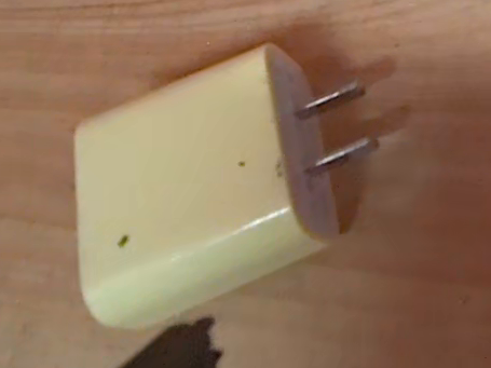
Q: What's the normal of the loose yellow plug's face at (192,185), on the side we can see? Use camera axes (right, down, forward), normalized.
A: (-0.44, -0.21, -0.87)
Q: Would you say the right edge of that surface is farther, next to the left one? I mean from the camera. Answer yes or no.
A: no
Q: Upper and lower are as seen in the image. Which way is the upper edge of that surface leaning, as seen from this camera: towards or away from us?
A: away
